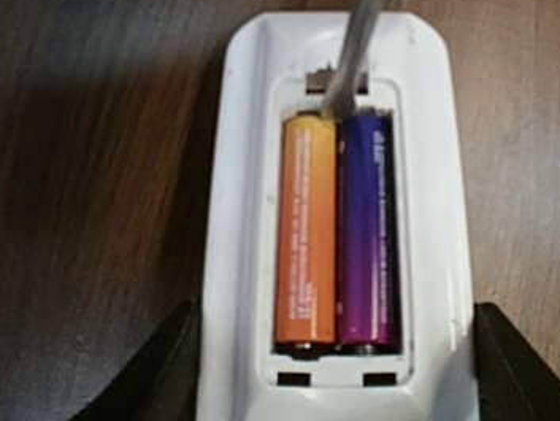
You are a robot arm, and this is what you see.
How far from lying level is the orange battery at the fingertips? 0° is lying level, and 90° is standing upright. 19 degrees.
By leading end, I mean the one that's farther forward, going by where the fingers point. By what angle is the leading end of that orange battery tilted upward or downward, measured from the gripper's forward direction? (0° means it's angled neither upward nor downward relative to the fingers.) Upward by 31 degrees.
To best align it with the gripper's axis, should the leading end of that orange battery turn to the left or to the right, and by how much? 0 degrees.
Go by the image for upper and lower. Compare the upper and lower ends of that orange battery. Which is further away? The upper end.
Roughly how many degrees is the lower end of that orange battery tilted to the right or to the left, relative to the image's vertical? To the left by 2 degrees.
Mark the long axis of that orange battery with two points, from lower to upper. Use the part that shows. (x=305, y=348) and (x=311, y=115)
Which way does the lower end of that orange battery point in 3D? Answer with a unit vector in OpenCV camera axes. [-0.05, 0.95, -0.30]
